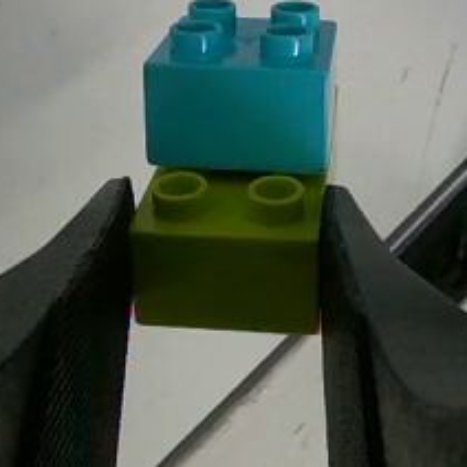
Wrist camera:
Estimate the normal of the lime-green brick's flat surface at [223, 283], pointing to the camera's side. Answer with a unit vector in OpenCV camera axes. [-0.13, 0.45, -0.89]
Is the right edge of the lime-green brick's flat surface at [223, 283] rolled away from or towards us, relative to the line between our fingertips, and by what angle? towards us by 5°
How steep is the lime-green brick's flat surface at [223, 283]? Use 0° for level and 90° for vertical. 52°
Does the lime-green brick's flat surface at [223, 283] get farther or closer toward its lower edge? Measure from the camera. farther
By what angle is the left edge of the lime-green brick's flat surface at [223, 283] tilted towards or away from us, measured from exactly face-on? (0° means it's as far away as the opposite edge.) away from us by 9°
